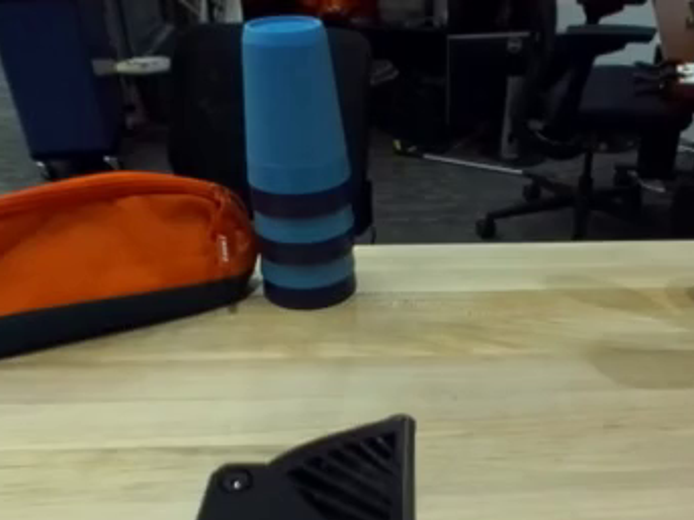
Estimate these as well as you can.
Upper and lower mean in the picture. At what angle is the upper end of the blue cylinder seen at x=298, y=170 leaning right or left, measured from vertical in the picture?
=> 7° left
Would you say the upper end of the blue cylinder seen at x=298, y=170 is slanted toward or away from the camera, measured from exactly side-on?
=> toward
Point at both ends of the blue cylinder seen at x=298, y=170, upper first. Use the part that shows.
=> x=281, y=17 and x=314, y=307
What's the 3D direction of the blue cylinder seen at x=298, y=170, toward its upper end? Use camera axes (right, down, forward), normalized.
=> [-0.07, -0.91, -0.40]
